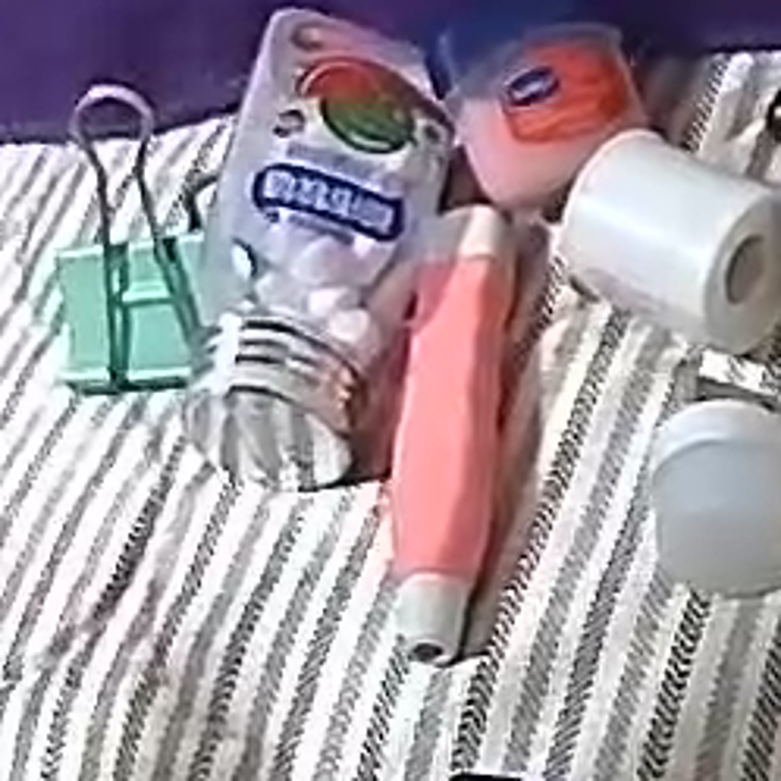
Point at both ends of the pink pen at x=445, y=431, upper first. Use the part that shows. x=473, y=203 and x=426, y=660
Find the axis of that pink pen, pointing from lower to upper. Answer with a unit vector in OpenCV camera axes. [0.12, -0.82, 0.56]
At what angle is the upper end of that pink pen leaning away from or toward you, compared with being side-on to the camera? away from me by 33°
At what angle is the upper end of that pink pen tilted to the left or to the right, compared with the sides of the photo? to the right by 6°
